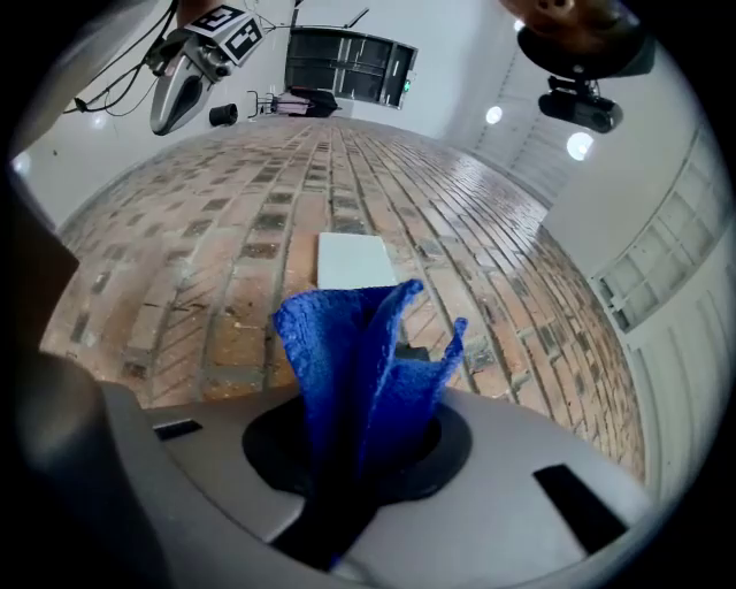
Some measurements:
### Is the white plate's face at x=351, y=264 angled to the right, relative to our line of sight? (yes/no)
yes

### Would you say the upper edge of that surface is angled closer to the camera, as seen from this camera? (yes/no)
no

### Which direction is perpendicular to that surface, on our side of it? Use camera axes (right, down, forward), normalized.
x=0.19, y=-0.55, z=-0.81

